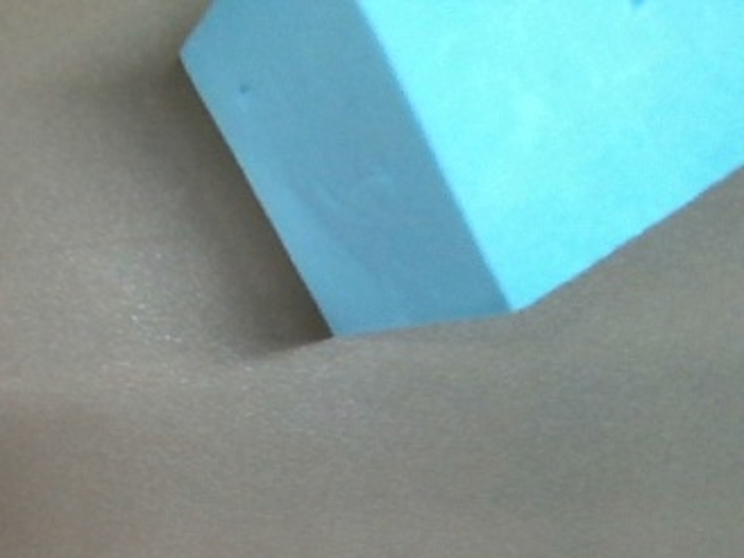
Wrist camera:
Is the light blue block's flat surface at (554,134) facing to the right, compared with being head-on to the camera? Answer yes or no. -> yes
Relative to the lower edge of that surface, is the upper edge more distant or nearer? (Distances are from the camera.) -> more distant
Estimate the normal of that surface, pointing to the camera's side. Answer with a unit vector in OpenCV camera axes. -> [0.41, -0.09, -0.91]
